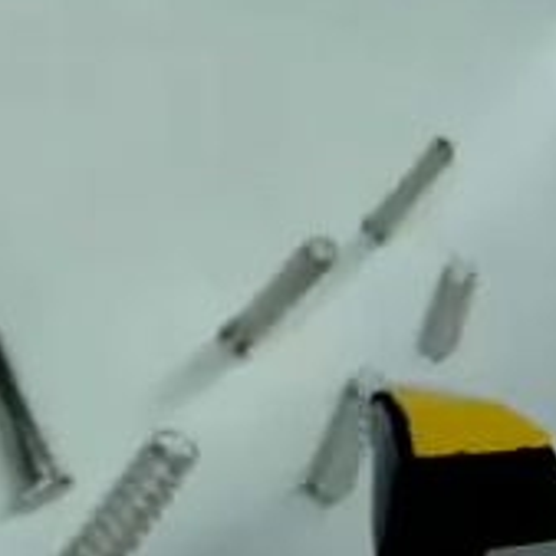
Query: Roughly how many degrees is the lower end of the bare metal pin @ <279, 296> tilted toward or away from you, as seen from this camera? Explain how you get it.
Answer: Ends: lower <227, 349>; upper <329, 241>
Axis, upper to lower (right, down, forward): x=-0.49, y=0.54, z=0.69
Result: 45 degrees away.
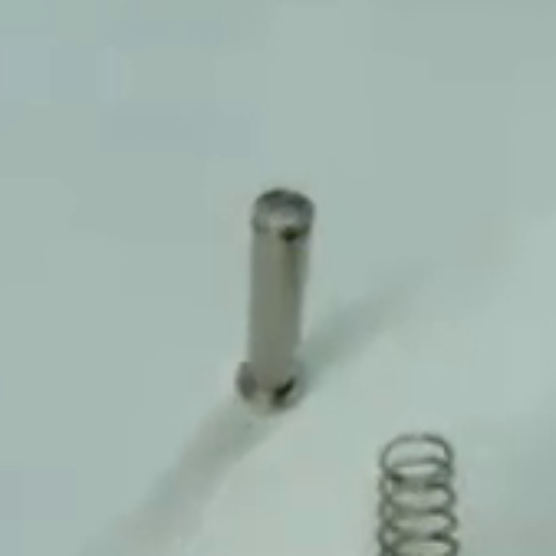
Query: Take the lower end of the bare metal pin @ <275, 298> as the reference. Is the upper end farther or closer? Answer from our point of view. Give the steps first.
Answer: Ends: upper <284, 189>; lower <269, 407>
Axis, lower to upper (right, down, forward): x=0.05, y=-0.69, z=-0.72
Result: Closer.
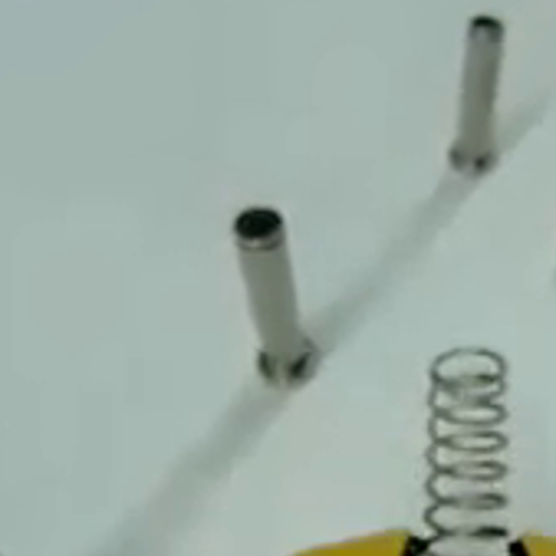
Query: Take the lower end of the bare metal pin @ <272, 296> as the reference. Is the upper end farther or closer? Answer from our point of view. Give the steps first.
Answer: Ends: upper <254, 208>; lower <293, 384>
Axis, lower to upper (right, down, forward): x=-0.12, y=-0.63, z=-0.77
Result: Closer.
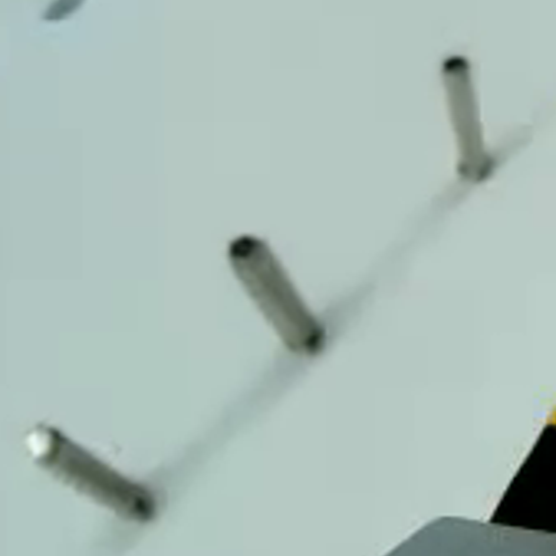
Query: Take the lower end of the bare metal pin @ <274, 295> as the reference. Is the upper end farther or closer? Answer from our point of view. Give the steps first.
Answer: Ends: upper <238, 238>; lower <313, 350>
Axis, lower to upper (right, down, forward): x=-0.35, y=-0.55, z=-0.76
Result: Closer.
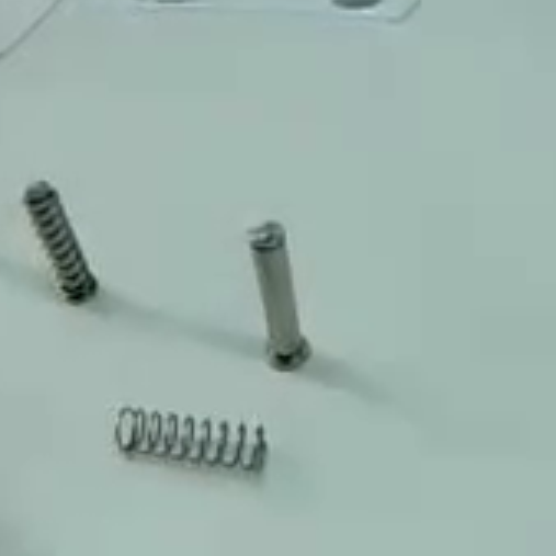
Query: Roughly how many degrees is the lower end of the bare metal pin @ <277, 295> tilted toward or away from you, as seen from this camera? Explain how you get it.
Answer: Ends: lower <289, 369>; upper <264, 222>
Axis, upper to lower (right, down, forward): x=0.13, y=0.73, z=0.67
Result: 44 degrees away.
